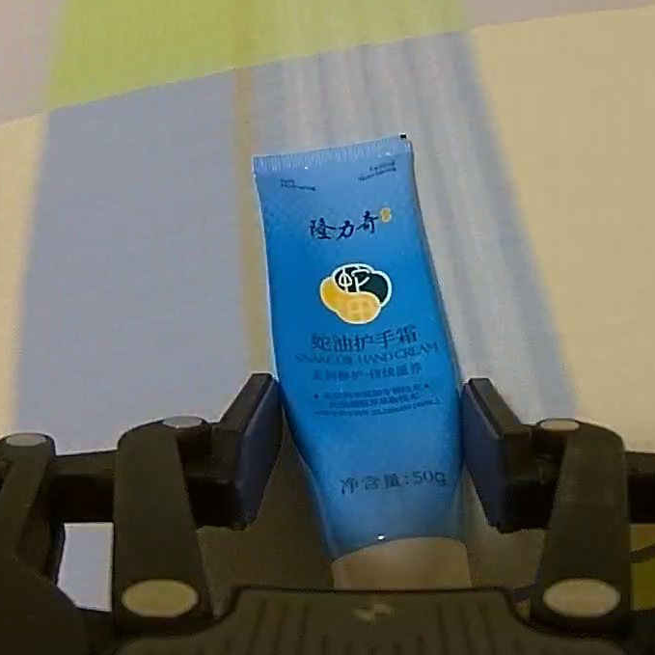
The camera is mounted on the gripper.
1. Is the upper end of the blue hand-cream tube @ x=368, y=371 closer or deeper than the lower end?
Deeper
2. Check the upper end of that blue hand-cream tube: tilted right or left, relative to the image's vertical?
Left
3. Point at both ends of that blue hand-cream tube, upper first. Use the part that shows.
x=334, y=145 and x=403, y=594
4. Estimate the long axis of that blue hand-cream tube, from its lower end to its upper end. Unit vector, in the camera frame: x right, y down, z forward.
(-0.12, -0.94, 0.31)
